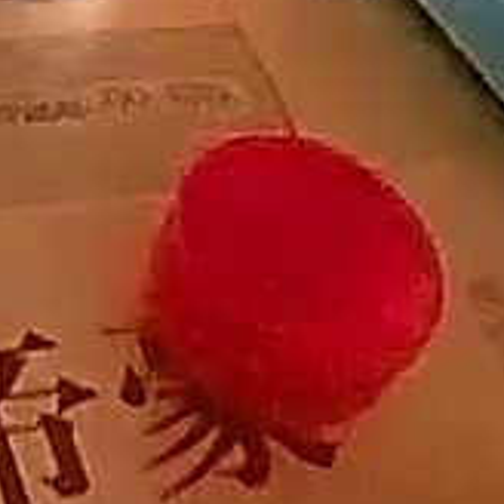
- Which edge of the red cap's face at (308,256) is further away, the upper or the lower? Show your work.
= Normal (right, down, forward): x=0.37, y=-0.54, z=-0.76
Result: upper
